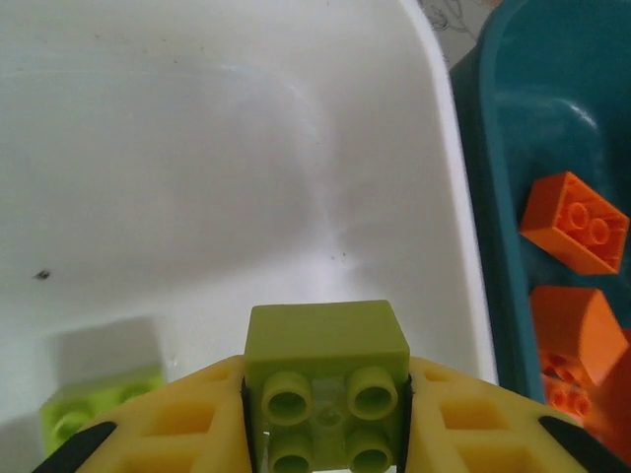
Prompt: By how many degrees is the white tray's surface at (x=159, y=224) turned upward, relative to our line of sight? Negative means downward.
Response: 6

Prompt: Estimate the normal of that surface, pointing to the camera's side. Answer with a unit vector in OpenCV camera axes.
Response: [0.35, -0.08, -0.93]

